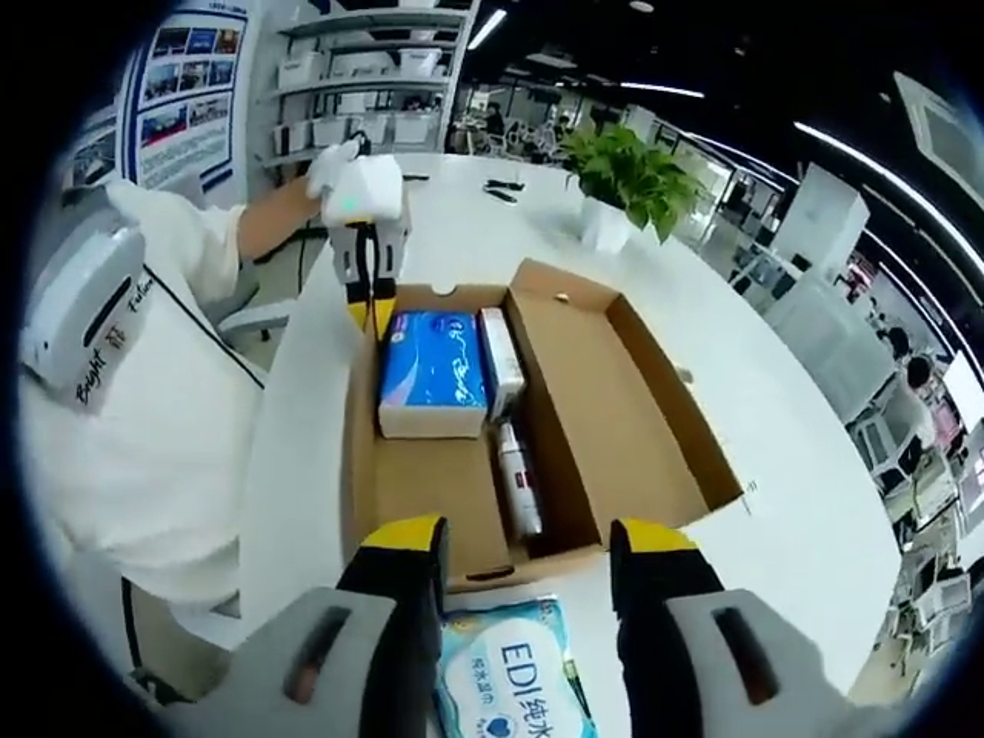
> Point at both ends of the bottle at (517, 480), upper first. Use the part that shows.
(504, 422) and (531, 537)
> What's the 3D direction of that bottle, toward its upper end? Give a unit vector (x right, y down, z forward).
[-0.15, -0.72, 0.68]
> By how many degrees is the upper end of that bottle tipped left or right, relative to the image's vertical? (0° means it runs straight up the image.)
13 degrees left
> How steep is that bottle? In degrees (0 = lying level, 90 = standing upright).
1 degree
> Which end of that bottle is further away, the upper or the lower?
Upper
